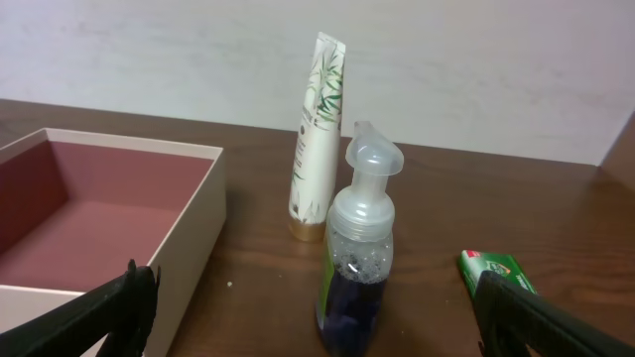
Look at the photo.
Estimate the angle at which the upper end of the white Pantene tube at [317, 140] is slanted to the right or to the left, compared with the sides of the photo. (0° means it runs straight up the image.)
Right by 7 degrees.
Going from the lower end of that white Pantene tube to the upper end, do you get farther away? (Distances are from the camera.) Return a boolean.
False
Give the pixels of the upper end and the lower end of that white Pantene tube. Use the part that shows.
[331, 34] and [305, 240]
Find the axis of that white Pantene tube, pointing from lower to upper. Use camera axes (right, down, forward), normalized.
(0.12, -0.88, -0.46)
